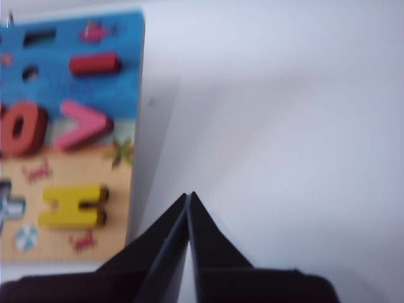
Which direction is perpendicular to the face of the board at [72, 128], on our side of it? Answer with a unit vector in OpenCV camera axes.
[-0.11, -0.39, -0.92]

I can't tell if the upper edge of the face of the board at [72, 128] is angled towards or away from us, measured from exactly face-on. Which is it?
away

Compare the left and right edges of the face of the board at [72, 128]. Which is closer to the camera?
right

